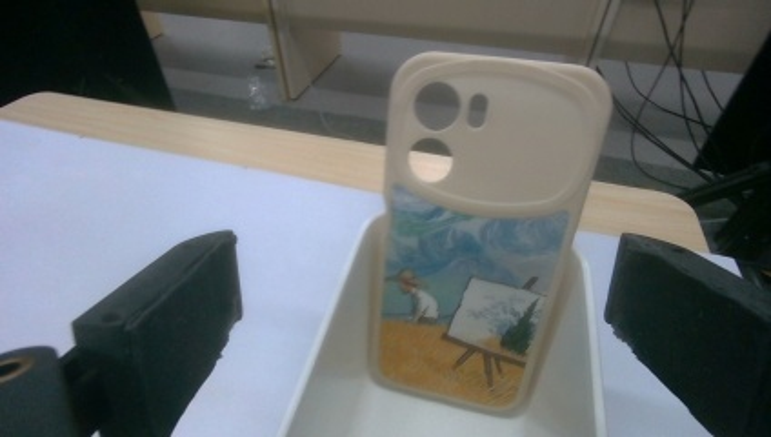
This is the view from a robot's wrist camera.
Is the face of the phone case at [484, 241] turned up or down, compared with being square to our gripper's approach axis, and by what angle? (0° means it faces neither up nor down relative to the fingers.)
Down by 5 deg
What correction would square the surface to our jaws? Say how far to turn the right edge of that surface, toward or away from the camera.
Turn it away from the camera by 14 deg
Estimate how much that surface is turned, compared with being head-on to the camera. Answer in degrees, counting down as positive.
25
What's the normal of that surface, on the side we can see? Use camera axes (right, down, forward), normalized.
(-0.24, 0.37, -0.90)
